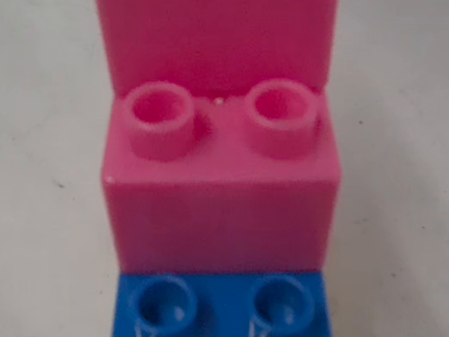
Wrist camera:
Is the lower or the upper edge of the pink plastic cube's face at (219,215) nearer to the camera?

upper

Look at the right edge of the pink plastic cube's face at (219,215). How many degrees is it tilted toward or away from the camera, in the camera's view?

toward by 3 deg

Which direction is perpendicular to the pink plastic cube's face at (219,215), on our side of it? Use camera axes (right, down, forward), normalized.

x=-0.03, y=0.67, z=-0.74

